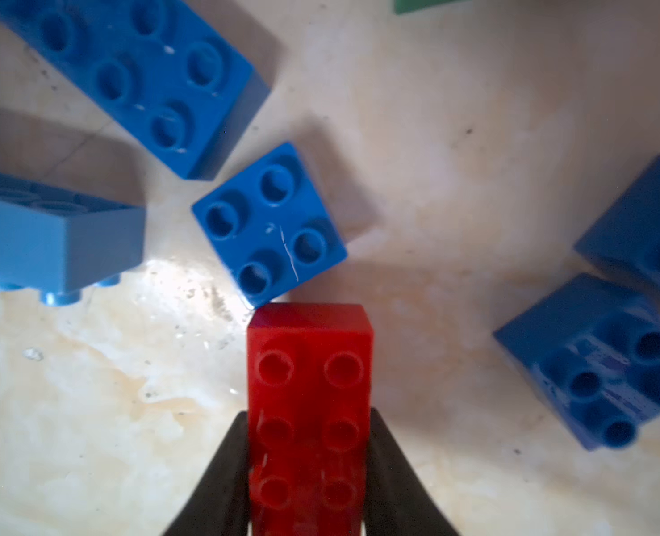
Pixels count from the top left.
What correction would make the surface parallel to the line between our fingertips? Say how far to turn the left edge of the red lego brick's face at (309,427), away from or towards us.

0°.

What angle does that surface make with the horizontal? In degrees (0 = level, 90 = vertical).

8°.

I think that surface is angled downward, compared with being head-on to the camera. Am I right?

Yes.

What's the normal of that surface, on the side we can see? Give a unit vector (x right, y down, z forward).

(0.08, 0.12, -0.99)

